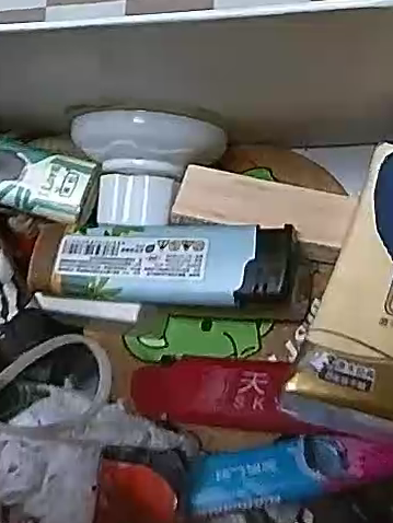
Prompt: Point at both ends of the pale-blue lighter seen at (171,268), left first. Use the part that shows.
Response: (39,259) and (302,269)

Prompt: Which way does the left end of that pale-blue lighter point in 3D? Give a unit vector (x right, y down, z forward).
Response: [-0.93, -0.03, 0.36]

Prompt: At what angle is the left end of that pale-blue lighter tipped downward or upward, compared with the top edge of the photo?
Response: 2° up

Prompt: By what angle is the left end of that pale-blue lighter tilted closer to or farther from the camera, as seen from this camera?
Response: 24° farther

